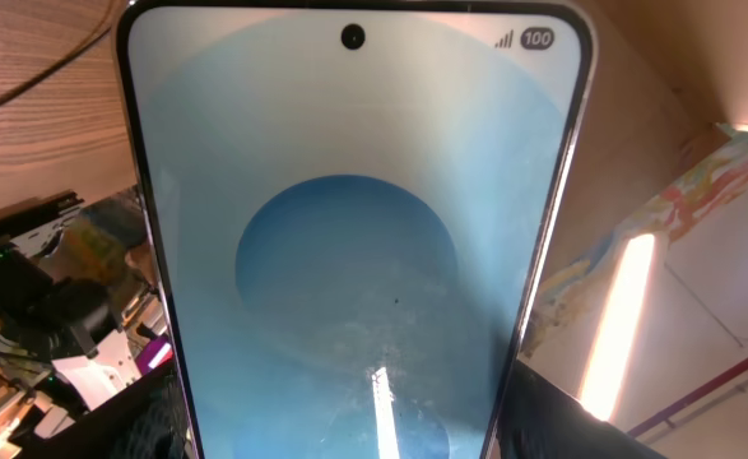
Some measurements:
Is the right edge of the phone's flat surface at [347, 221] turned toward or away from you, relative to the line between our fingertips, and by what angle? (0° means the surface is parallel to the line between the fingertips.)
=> toward by 1°
